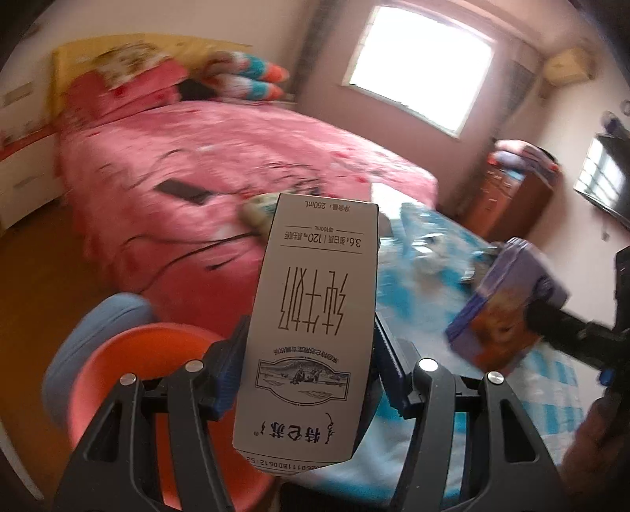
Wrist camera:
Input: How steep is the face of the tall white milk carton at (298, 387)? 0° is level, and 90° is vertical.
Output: 34 deg
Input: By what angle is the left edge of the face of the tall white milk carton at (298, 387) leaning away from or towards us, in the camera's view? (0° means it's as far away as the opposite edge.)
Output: away by 4 deg
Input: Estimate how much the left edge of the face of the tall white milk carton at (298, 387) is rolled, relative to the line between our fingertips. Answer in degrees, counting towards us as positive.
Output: -2
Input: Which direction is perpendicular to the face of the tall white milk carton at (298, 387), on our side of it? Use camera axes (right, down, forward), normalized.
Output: (0.00, -0.34, -0.94)
